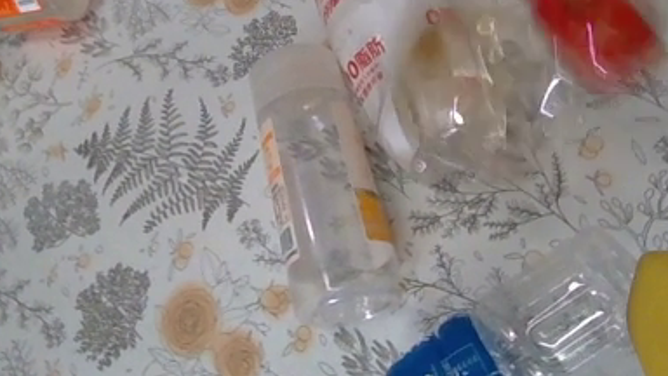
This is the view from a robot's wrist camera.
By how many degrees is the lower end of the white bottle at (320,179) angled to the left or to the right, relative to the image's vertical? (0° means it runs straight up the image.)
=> Right by 13°.
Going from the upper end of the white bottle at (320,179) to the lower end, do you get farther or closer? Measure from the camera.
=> Closer.
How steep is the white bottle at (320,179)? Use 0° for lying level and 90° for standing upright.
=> 2°.
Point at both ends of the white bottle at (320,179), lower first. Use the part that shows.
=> (354,323) and (289,46)
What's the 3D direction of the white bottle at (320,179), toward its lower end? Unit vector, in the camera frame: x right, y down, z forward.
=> (0.22, 0.88, -0.43)
